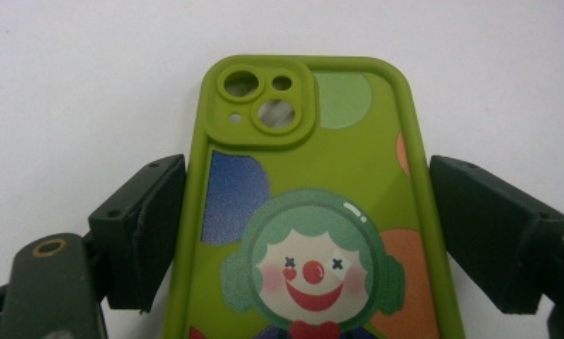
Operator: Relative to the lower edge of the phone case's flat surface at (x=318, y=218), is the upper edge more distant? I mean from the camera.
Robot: Yep
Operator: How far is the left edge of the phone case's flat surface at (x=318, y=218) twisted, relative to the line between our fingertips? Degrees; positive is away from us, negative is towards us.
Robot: 0
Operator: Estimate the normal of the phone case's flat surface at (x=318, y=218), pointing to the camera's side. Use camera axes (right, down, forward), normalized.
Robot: x=0.03, y=-0.43, z=-0.90
